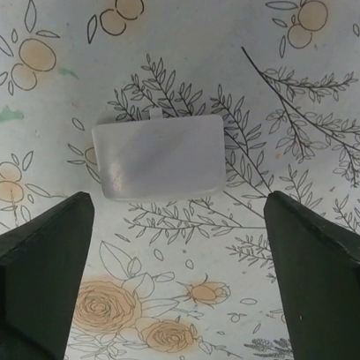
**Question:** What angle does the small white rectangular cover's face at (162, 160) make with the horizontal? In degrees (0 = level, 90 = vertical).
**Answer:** 3°

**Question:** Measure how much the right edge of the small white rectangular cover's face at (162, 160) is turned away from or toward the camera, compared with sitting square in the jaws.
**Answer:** away by 3°

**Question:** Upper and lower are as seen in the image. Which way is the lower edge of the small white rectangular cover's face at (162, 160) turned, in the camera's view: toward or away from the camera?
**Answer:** away

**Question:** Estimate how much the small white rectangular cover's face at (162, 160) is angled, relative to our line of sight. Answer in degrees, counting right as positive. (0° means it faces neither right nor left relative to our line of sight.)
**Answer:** 1

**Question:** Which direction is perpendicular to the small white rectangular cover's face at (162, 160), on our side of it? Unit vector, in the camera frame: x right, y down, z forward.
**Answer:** x=0.05, y=0.52, z=-0.85

